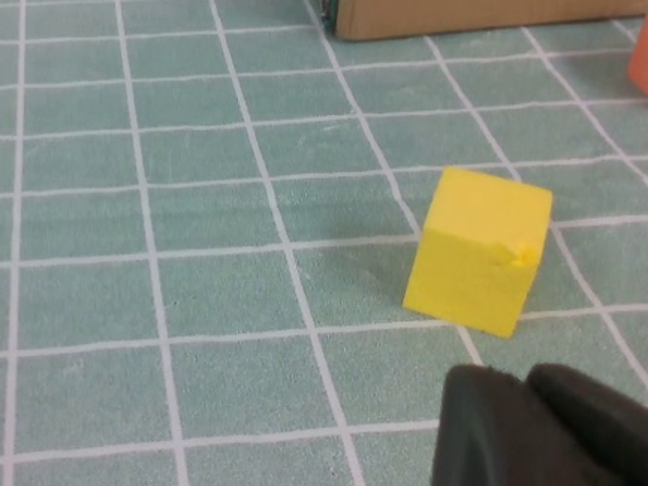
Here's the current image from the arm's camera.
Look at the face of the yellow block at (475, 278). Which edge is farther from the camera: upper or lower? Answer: Lower
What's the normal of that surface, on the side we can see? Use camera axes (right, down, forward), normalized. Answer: [-0.28, 0.58, -0.77]
